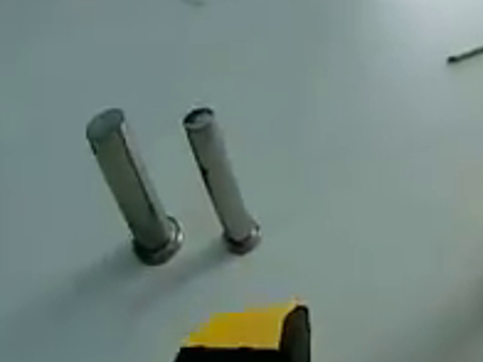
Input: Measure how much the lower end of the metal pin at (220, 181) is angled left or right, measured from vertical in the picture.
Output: right by 21 deg
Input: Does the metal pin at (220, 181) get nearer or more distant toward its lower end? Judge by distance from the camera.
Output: more distant
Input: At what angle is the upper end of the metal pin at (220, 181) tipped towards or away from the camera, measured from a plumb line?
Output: towards by 1 deg
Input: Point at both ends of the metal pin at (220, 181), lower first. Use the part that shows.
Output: (249, 251) and (195, 109)
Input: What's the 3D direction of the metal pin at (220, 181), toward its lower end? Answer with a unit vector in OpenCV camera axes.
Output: x=0.26, y=0.72, z=0.64
